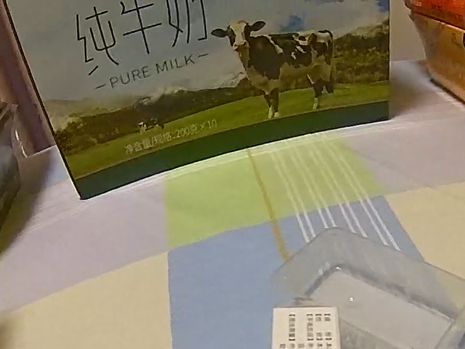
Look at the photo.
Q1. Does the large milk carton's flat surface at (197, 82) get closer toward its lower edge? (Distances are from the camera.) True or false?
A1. False

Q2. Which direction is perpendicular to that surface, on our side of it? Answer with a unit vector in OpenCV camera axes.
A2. [0.19, 0.45, -0.87]

